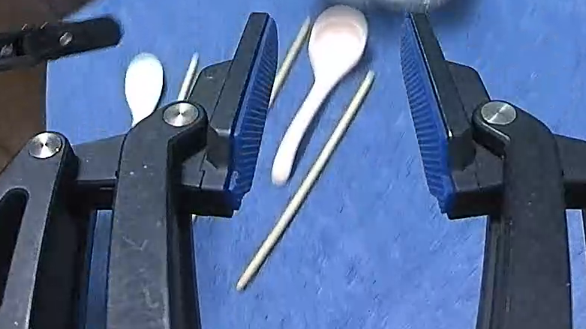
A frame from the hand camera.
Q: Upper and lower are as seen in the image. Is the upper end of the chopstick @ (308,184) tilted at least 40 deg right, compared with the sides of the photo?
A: no
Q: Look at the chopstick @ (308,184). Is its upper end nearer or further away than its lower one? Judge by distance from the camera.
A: further away
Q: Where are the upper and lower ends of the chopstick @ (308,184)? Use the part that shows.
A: (373,72) and (239,289)
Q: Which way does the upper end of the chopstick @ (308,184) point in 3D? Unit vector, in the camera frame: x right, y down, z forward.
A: (0.51, -0.84, 0.19)
